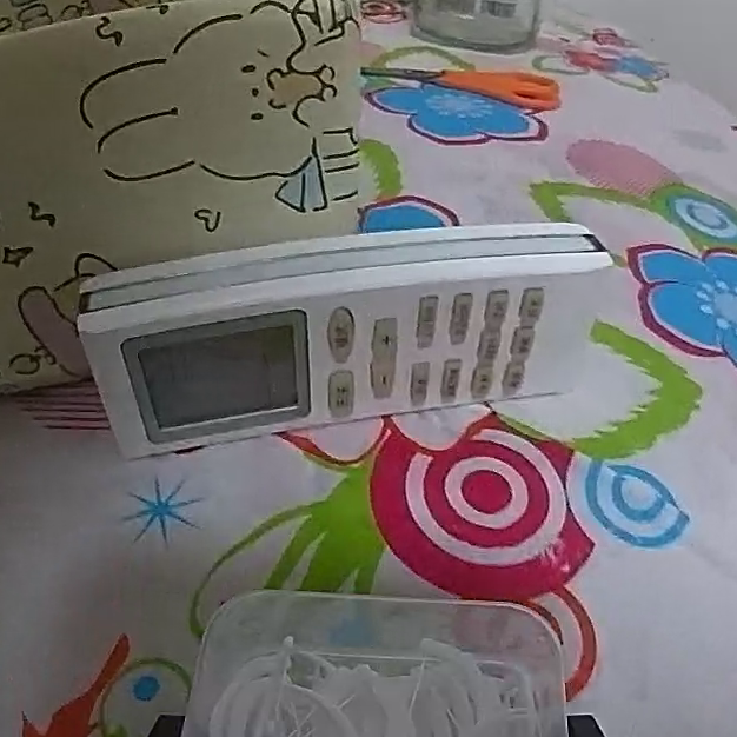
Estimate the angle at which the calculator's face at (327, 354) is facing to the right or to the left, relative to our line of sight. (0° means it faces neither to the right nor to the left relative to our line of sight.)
14° to the right
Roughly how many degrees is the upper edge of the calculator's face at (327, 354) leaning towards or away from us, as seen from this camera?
41° towards us
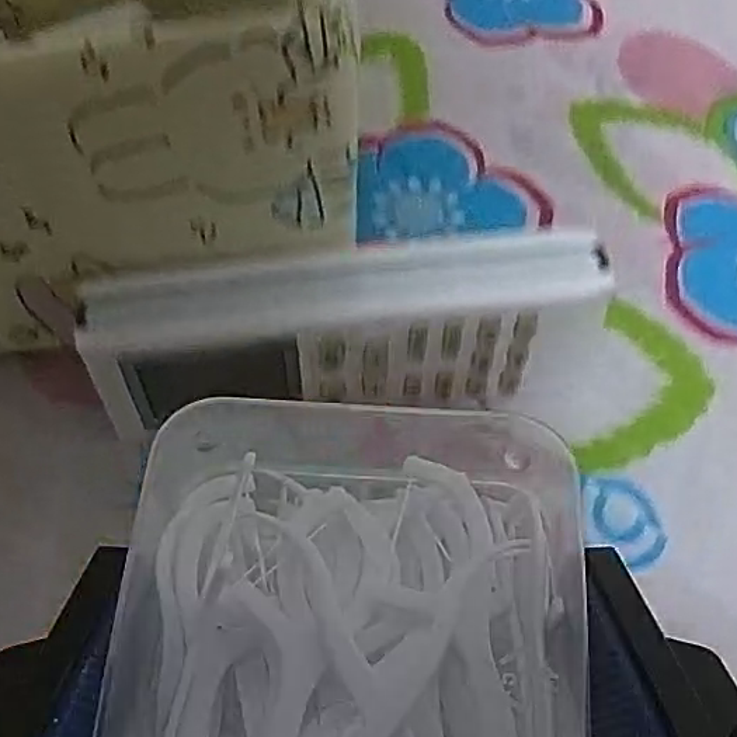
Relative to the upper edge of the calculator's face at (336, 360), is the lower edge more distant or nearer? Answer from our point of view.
more distant
